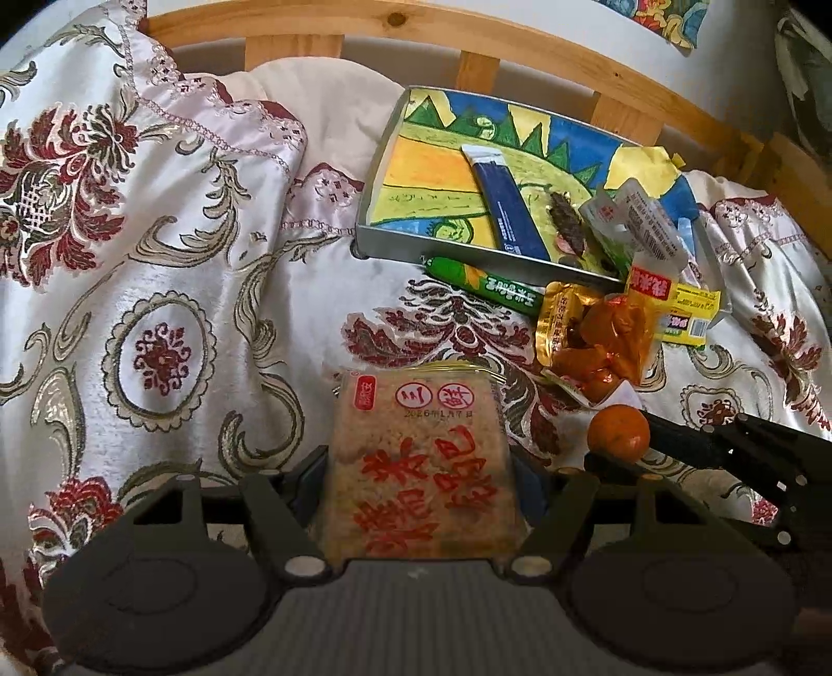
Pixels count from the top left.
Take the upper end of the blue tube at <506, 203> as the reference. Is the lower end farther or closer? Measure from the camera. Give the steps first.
Ends: lower <534, 269>; upper <475, 139>
Axis, upper to lower (right, down, forward): (0.17, 0.88, -0.44)
Result: closer

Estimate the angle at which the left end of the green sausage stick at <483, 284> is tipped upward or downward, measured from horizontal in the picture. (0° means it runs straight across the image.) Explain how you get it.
Ends: left <424, 262>; right <541, 307>
Result: 21 deg up

